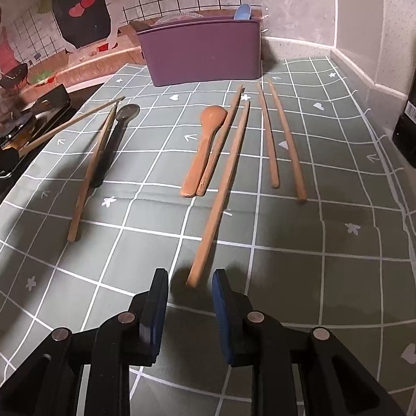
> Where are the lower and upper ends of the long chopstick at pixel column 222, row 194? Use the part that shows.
column 191, row 286 and column 249, row 101
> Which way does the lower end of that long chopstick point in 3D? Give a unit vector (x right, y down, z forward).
x=-0.27, y=0.77, z=-0.59
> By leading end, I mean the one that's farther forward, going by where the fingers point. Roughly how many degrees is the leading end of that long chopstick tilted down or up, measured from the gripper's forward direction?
Up by 42°.
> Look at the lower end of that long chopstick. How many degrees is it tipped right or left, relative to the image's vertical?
Left by 17°.
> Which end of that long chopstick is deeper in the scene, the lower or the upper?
The upper end.
